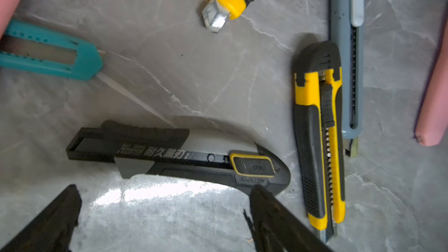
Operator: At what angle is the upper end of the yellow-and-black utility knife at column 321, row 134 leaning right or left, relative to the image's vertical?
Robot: 3 degrees left
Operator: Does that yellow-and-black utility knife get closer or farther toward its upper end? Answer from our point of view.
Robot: Closer
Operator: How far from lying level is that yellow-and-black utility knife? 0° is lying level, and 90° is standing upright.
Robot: 3 degrees
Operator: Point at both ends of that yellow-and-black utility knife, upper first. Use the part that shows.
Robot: column 315, row 42 and column 327, row 241
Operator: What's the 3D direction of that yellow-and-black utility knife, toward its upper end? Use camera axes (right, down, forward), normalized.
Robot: [-0.07, -0.95, -0.30]
